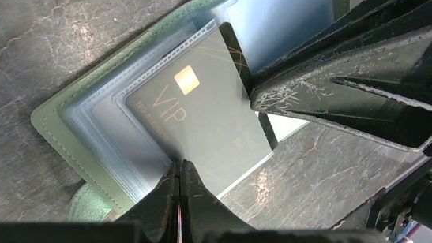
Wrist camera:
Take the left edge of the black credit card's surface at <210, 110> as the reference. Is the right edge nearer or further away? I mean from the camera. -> Further away.
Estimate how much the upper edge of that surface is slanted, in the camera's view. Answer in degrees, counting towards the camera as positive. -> 23
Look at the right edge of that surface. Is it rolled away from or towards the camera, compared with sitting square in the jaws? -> Away.
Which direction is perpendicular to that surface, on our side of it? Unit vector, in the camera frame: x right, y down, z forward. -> (0.56, 0.35, -0.75)
